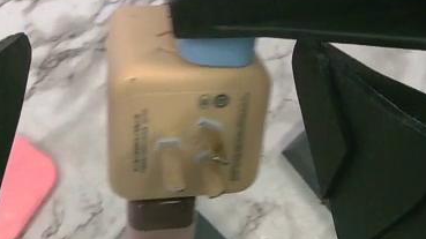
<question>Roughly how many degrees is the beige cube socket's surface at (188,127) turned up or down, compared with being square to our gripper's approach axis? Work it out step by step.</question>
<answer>Normal (right, down, forward): (0.19, 0.55, -0.81)
Fingers: (-0.03, -0.91, 0.40)
Result: up by 32°</answer>
